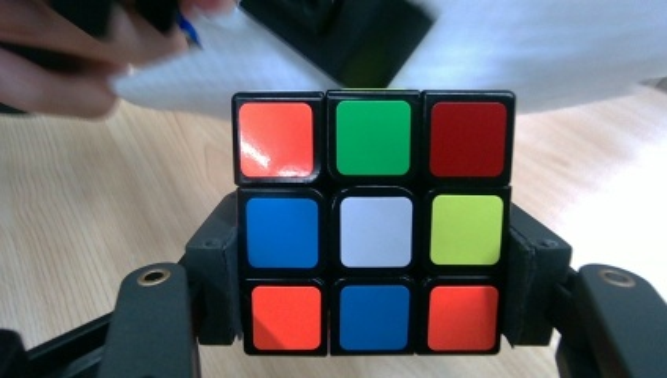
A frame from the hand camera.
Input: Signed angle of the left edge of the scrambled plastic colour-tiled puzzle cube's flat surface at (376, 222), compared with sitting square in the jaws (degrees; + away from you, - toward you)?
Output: 1
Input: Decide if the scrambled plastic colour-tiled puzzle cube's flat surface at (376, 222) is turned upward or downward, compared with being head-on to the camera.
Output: downward
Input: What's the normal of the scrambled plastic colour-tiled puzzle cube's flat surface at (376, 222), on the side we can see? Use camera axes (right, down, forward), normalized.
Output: (-0.01, 0.13, -0.99)
